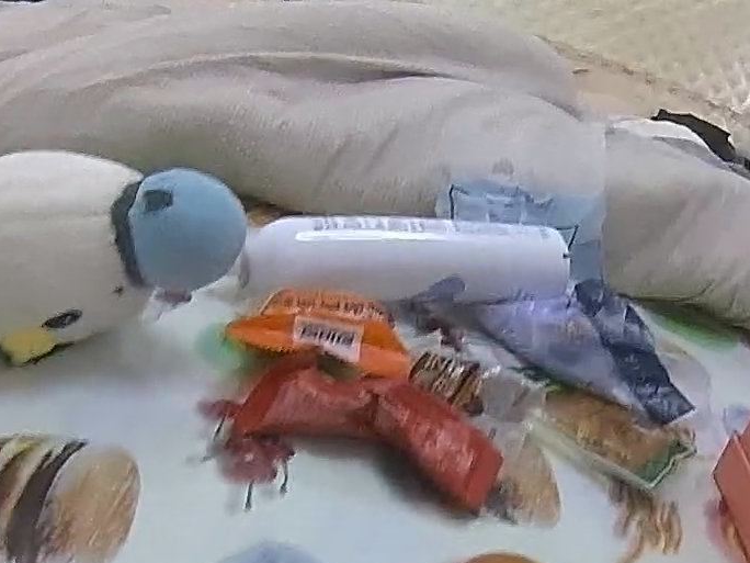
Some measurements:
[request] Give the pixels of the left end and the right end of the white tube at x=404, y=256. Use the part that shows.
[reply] x=238, y=255 and x=569, y=270
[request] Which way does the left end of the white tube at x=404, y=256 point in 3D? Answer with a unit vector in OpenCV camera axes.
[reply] [-0.96, -0.02, -0.29]
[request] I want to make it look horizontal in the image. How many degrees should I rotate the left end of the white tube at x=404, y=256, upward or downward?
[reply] turn it 3° downward
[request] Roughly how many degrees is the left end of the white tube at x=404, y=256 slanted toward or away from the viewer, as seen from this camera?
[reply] 19° toward the viewer
